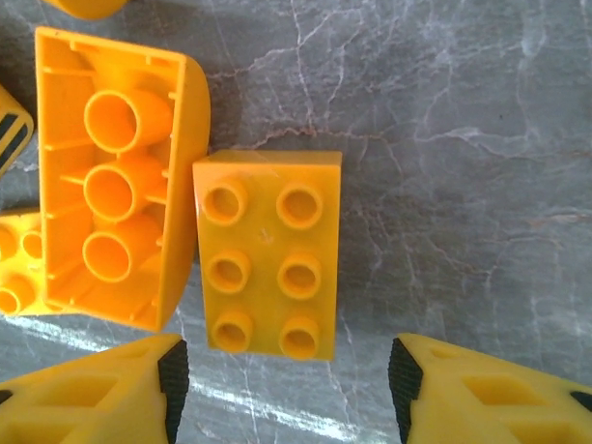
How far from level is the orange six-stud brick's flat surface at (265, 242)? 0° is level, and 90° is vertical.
2°.
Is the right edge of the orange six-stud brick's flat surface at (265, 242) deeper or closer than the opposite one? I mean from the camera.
Closer.
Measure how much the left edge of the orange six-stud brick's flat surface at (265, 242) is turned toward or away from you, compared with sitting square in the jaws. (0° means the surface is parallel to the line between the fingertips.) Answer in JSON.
{"direction": "away", "degrees": 8}
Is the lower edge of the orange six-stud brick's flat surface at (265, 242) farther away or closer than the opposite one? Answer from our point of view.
Farther away.
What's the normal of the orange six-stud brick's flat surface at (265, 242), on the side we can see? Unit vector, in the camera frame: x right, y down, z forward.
x=-0.12, y=0.31, z=-0.94
